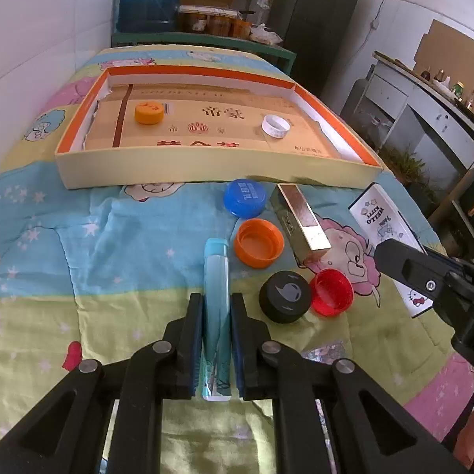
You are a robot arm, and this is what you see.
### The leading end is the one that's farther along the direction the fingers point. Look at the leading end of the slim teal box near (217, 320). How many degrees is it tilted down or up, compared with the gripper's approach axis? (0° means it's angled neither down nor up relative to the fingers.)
43° up

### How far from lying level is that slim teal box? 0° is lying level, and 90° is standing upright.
4°

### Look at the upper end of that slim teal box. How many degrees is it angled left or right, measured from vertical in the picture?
0°

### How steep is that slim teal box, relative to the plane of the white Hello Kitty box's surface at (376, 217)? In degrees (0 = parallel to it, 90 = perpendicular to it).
22°

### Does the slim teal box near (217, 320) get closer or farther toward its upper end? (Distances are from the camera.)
farther

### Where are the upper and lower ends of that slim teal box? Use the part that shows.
(216, 238) and (217, 401)

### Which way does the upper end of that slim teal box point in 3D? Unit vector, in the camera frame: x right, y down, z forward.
x=-0.05, y=-0.85, z=0.53

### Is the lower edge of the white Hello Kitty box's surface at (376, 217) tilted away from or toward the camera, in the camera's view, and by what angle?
3° away from the camera

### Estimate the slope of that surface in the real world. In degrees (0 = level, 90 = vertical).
77°

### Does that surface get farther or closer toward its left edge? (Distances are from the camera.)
farther

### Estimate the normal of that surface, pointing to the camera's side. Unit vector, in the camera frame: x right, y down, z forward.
x=-0.78, y=0.11, z=-0.61

